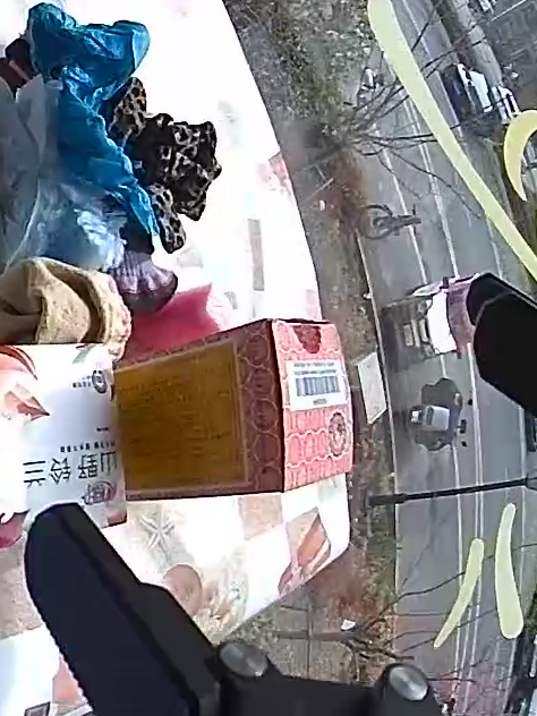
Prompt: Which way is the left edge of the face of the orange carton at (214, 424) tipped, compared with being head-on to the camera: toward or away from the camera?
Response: Away

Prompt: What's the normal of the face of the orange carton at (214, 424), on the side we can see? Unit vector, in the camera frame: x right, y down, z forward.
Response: [-0.46, -0.02, -0.89]

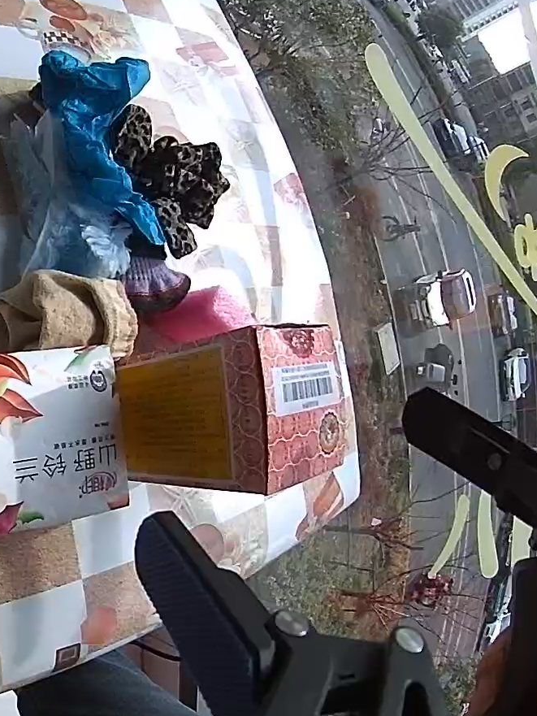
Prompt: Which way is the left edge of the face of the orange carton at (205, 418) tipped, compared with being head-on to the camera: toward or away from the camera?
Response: Away

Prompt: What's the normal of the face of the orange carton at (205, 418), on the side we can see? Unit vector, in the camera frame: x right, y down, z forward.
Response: [-0.55, 0.04, -0.83]

